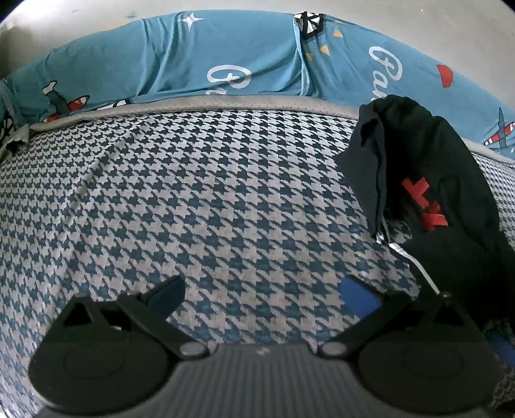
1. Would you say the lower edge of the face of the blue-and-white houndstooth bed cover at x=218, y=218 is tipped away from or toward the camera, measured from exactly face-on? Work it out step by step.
Normal (right, down, forward): [0.07, -0.61, -0.79]
Result: Toward.
